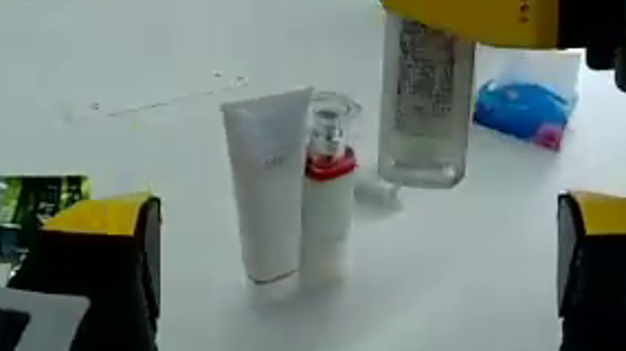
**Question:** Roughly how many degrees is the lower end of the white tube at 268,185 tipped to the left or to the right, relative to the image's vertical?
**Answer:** Right by 2 degrees

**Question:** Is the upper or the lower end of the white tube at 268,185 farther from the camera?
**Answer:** Lower

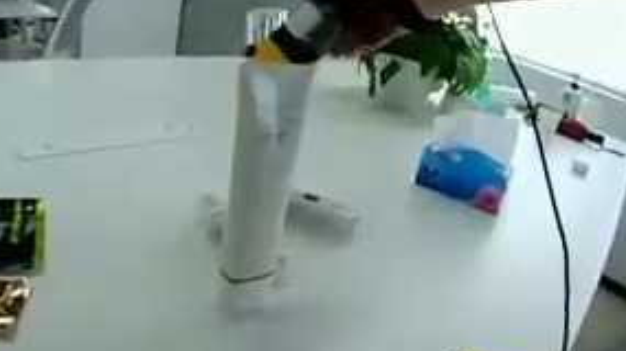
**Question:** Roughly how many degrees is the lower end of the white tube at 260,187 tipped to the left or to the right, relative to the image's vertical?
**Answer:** Left by 8 degrees

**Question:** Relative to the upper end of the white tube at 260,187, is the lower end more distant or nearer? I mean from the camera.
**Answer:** More distant

